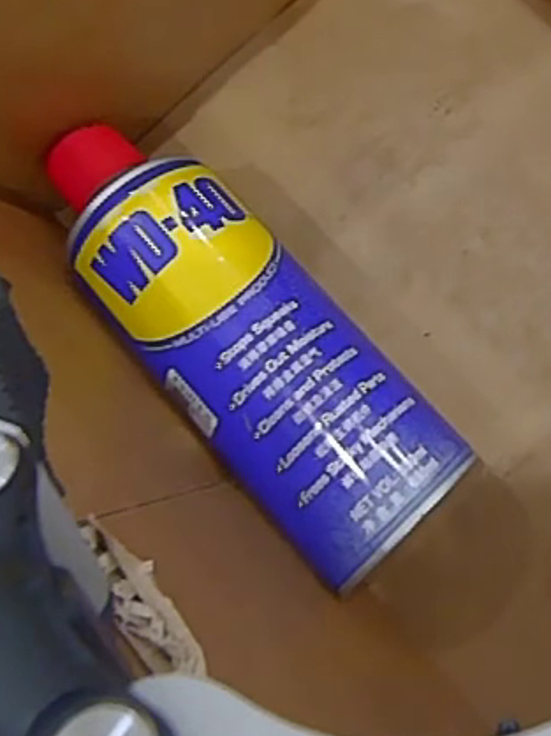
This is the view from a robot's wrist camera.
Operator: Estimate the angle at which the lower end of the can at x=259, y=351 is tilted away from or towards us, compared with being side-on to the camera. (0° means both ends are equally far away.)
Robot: Towards by 16 degrees
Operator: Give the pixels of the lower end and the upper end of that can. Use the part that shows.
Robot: x=413, y=530 and x=104, y=171
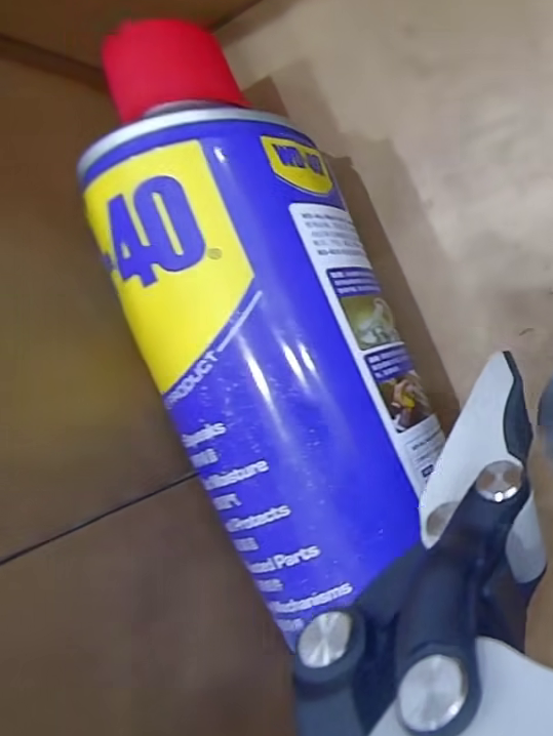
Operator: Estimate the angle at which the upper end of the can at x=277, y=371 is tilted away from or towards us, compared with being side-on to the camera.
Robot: Away by 6 degrees
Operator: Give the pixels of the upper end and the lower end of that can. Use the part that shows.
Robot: x=179, y=108 and x=373, y=597
